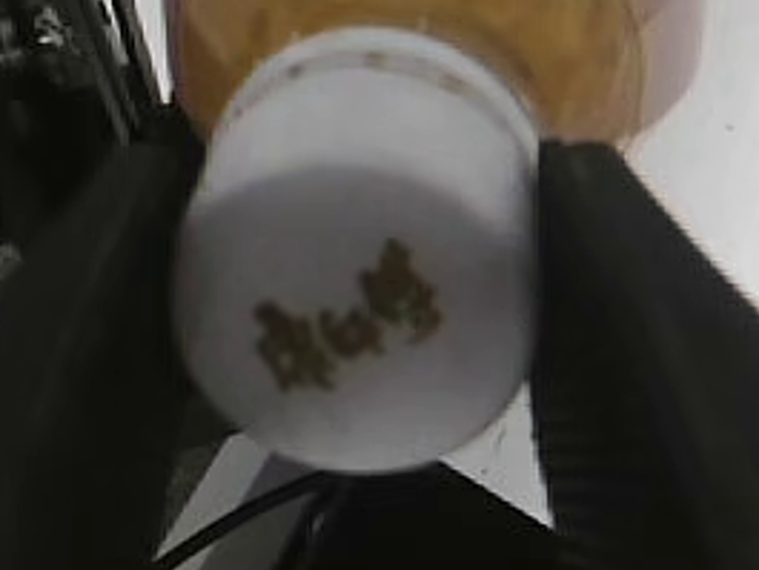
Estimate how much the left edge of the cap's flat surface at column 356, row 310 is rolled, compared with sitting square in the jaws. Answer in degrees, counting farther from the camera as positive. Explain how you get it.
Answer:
Normal (right, down, forward): (-0.08, 0.45, -0.89)
Line between the fingertips: (1.00, -0.01, 0.03)
Result: 6
